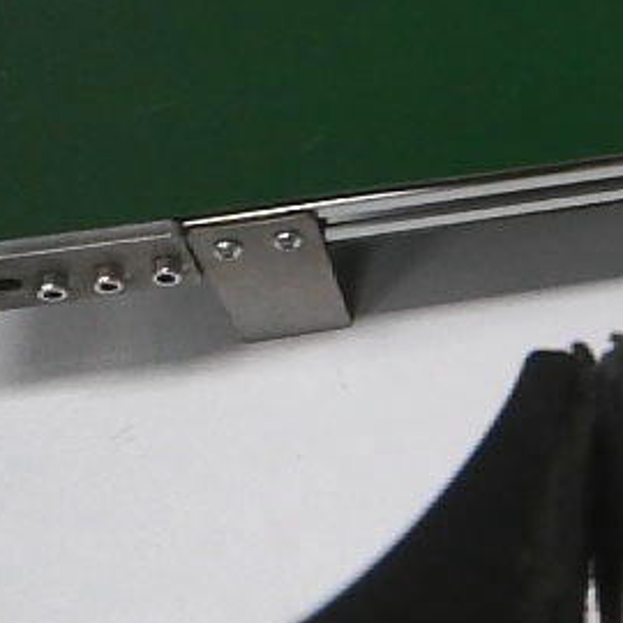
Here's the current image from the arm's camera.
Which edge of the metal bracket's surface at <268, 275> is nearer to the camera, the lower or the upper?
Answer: The upper edge
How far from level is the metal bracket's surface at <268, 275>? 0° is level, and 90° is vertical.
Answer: 90 deg
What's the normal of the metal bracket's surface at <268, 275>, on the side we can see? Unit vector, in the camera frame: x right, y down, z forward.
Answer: (0.05, 0.89, -0.45)
